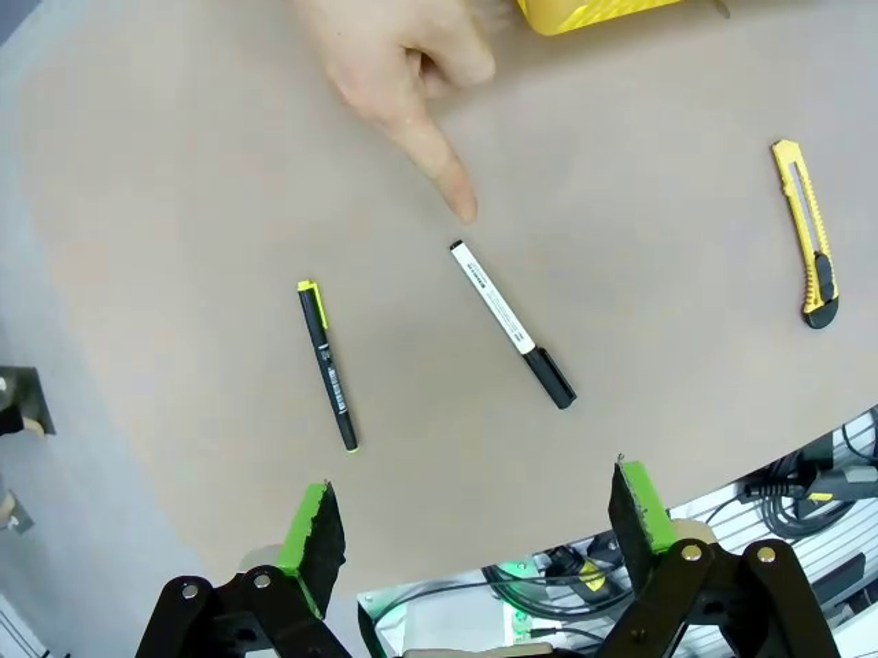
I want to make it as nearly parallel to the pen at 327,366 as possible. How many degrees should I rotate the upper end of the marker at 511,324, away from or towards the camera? Turn it towards the camera by 5 degrees.
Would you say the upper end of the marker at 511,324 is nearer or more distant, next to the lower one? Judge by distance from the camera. Nearer.
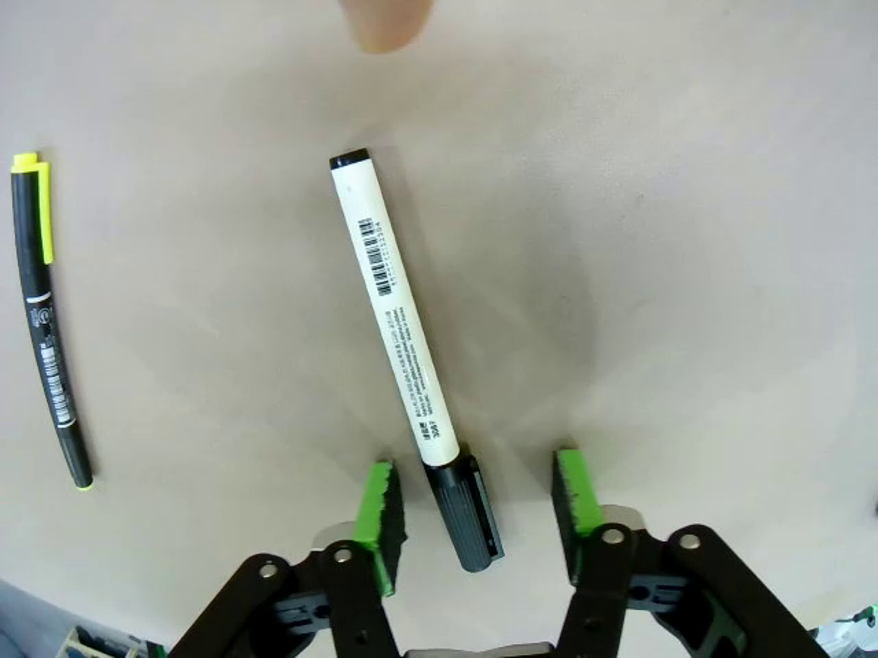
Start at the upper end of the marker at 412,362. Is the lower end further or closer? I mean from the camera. Further.
